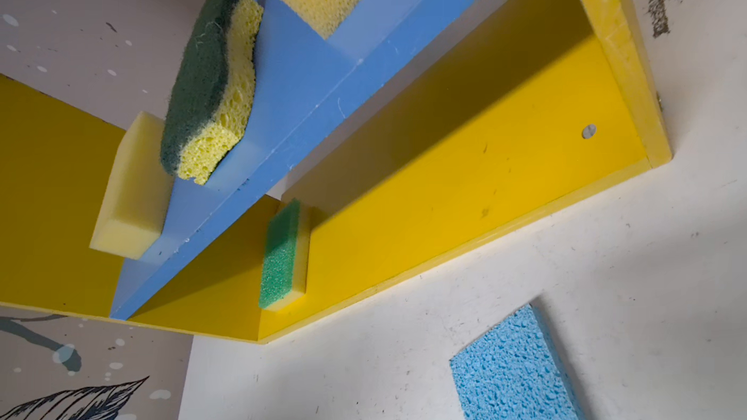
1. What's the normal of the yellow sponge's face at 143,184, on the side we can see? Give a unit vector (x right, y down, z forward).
x=0.58, y=-0.37, z=-0.72
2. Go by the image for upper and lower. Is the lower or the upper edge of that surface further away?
Upper.
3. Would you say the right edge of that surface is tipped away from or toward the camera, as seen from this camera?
Away.
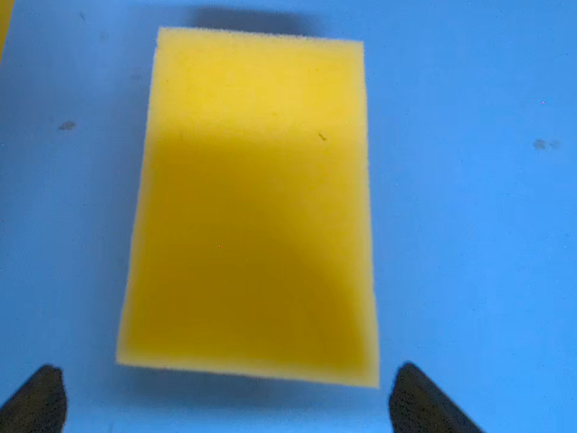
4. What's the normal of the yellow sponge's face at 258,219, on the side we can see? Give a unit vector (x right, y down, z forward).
x=0.13, y=-0.16, z=-0.98
